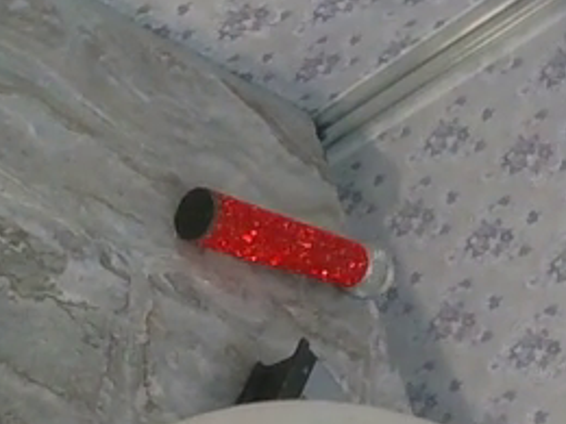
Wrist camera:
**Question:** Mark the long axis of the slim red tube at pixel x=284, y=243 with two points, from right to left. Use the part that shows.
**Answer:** x=390, y=278 and x=177, y=207

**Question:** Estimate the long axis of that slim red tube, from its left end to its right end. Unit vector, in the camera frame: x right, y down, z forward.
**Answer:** [0.62, 0.23, 0.75]

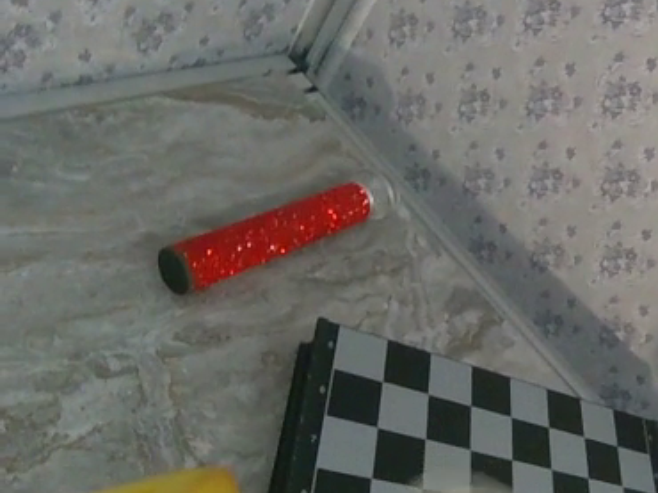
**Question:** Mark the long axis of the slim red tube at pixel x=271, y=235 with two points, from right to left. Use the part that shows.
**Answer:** x=370, y=196 and x=162, y=278

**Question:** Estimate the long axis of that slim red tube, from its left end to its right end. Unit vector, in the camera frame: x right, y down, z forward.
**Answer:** [0.71, -0.33, 0.62]

